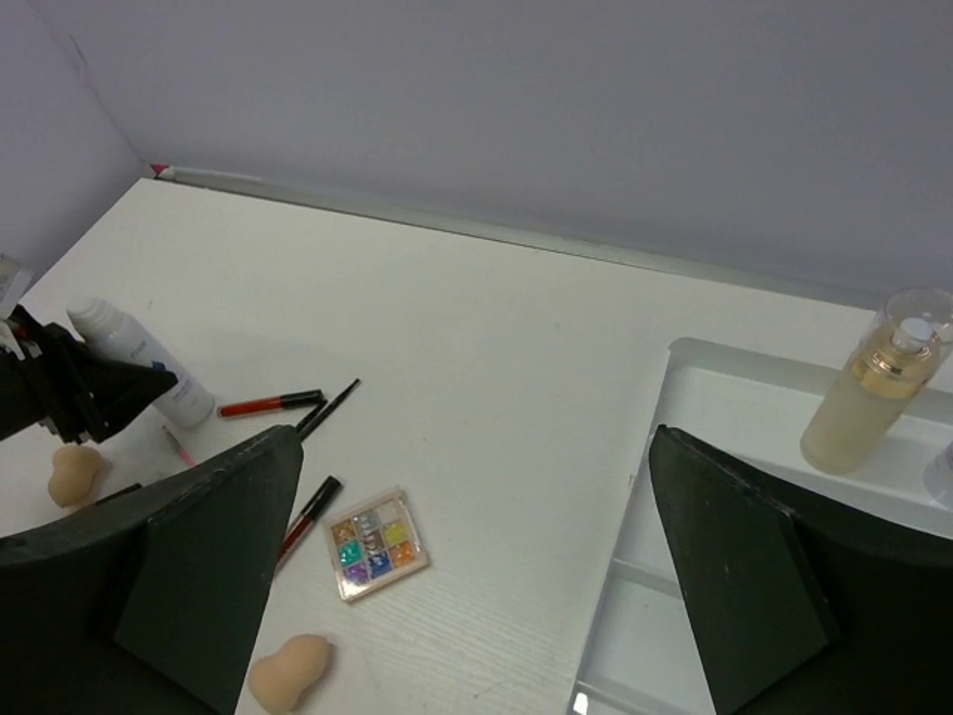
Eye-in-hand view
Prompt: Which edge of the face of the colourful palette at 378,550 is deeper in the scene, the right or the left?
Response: Left

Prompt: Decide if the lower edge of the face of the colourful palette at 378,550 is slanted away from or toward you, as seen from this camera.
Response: Toward

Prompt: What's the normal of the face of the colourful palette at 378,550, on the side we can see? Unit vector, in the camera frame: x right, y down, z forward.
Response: [-0.16, -0.57, -0.81]

